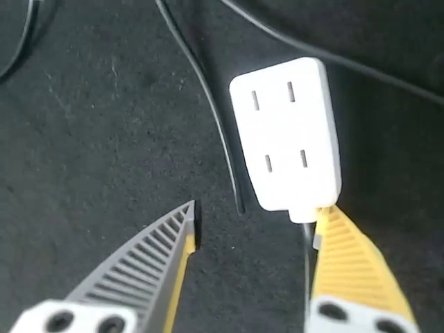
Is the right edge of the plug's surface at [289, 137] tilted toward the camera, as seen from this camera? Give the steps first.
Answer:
Normal (right, down, forward): x=-0.40, y=0.23, z=-0.89
Result: yes
